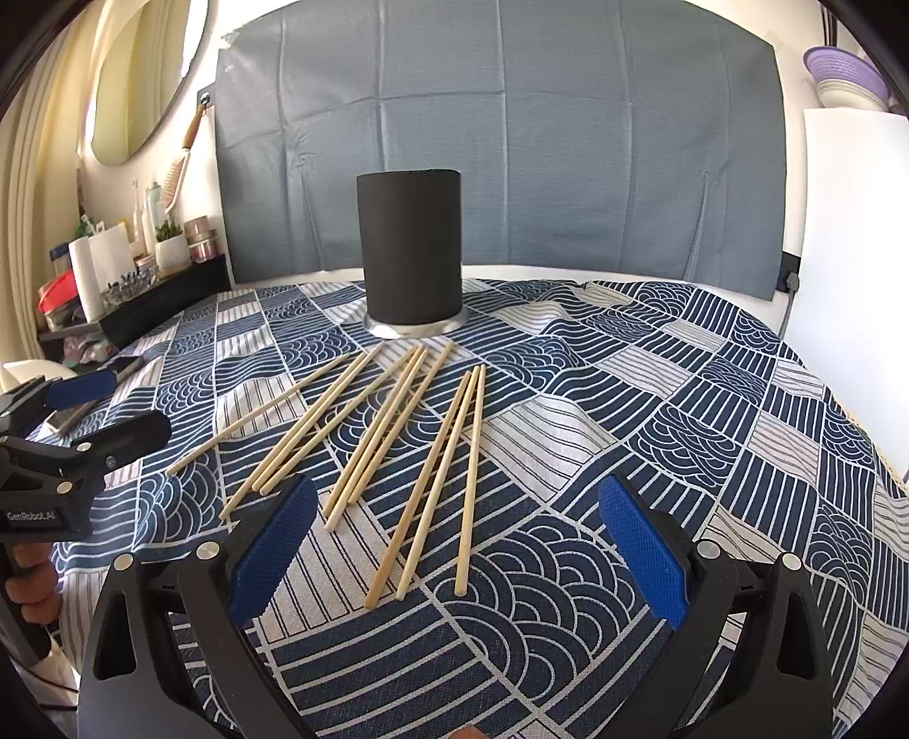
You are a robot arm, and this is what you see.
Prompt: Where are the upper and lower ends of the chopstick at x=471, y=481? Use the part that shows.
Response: x=482, y=365 and x=459, y=596

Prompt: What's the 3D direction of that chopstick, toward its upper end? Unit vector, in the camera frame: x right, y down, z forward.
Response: (0.11, -0.50, 0.86)

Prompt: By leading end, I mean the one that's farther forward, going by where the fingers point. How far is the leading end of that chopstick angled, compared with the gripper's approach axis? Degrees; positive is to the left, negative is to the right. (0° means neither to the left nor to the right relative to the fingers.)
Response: -7

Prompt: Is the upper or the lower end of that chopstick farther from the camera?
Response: upper

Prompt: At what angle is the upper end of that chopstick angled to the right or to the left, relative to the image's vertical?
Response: right by 6°

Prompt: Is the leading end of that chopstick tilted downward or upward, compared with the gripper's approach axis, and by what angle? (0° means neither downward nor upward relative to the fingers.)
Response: up by 17°

